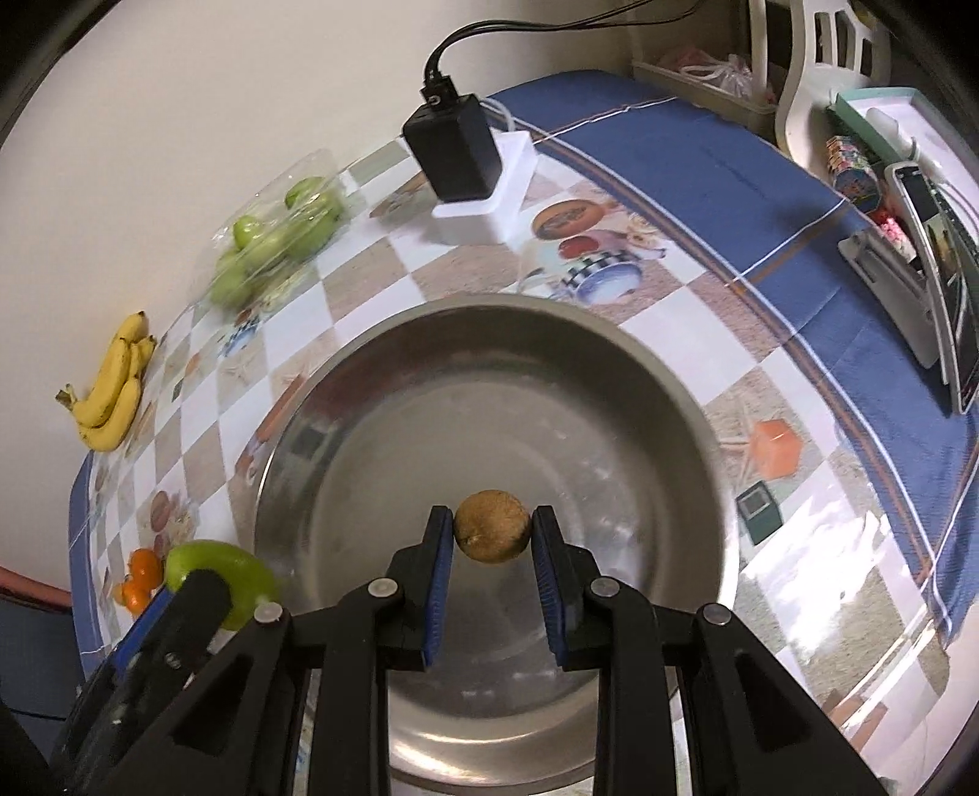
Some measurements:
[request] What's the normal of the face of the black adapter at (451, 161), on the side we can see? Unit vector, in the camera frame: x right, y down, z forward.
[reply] [-0.18, 0.93, -0.33]
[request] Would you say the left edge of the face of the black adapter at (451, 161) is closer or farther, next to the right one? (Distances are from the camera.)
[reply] Farther
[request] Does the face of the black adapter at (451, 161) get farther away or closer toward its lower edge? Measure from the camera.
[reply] Farther away
